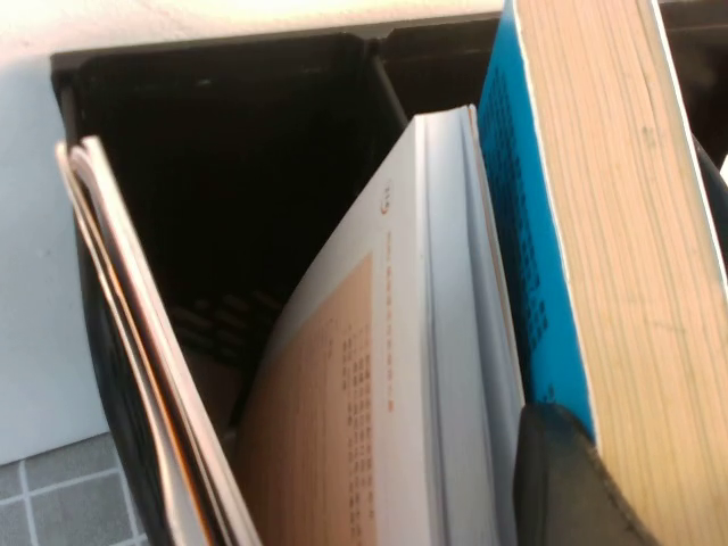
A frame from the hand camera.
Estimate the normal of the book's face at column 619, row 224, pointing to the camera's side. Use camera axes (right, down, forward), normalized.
[-0.05, -0.37, -0.93]

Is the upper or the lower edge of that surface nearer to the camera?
lower

